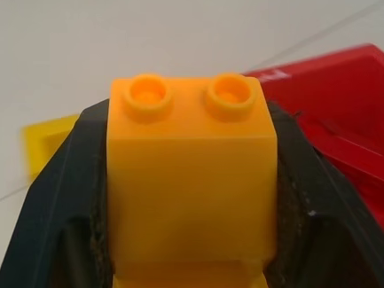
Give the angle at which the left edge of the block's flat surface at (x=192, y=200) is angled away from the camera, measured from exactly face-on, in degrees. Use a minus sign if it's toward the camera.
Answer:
-7
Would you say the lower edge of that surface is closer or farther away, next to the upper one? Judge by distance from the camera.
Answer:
Farther away.
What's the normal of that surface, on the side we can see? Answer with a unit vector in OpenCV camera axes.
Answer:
(0.12, 0.34, -0.93)
